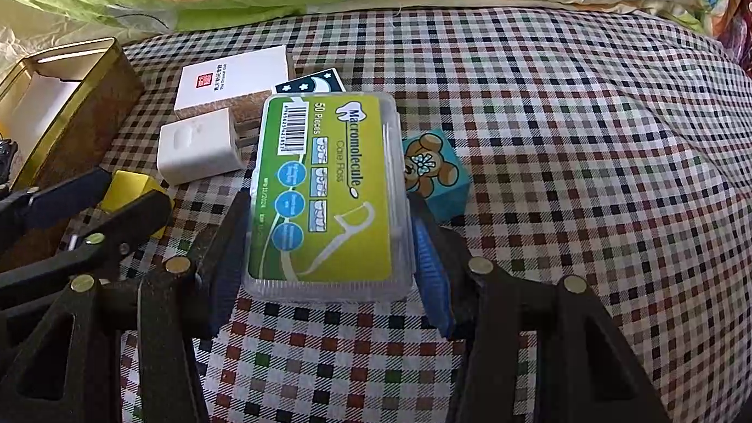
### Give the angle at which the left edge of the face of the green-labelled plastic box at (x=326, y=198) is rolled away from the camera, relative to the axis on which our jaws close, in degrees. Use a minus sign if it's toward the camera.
5

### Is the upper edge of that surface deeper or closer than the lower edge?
Deeper

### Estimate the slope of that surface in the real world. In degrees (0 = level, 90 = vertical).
7 degrees

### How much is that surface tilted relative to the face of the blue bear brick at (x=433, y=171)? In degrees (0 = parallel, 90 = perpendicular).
6 degrees

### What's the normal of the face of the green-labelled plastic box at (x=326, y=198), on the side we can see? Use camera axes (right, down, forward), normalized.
[0.05, -0.34, -0.94]

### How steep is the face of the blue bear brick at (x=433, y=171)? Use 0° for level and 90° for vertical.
2 degrees

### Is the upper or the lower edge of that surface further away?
Upper

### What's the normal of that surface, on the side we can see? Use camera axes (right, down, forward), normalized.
[0.00, -0.42, -0.91]

